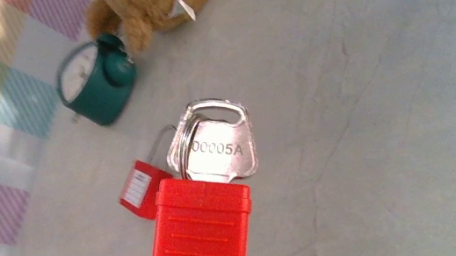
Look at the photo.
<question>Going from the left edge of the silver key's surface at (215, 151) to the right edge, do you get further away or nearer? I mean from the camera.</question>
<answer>Further away</answer>
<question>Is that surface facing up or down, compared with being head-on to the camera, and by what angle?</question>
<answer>16 degrees up</answer>
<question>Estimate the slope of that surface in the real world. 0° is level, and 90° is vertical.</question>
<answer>50 degrees</answer>
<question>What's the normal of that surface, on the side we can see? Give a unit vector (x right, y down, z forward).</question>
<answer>(0.22, -0.34, -0.92)</answer>
